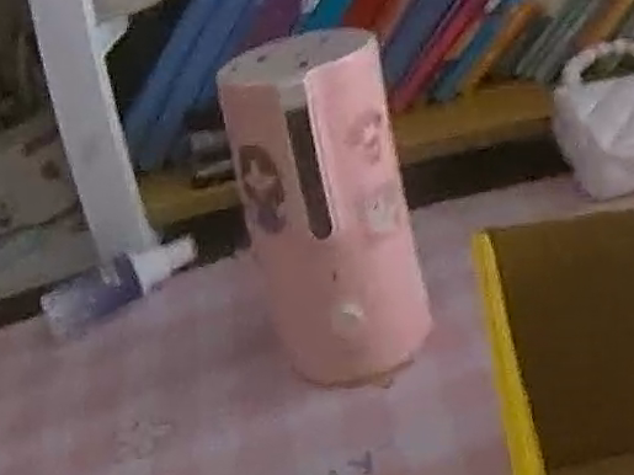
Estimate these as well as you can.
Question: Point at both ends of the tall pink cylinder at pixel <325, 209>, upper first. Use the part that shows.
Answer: <289, 37> and <372, 378>

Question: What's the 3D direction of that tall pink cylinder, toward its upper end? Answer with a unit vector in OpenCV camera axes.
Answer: (-0.25, -0.88, -0.40)

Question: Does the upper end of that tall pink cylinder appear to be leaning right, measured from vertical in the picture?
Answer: no

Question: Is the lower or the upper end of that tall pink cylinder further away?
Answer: the lower end

